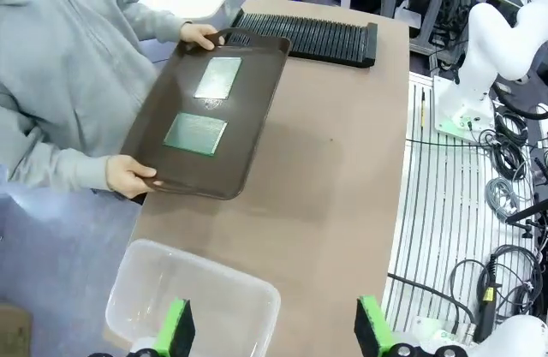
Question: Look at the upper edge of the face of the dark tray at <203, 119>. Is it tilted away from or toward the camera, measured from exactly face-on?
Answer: Away from the camera

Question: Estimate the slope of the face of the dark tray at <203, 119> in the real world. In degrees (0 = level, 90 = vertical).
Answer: 6°

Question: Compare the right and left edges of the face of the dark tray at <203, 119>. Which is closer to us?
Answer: The right edge

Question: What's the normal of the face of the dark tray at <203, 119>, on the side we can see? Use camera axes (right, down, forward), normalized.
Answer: (-0.17, -0.38, -0.91)

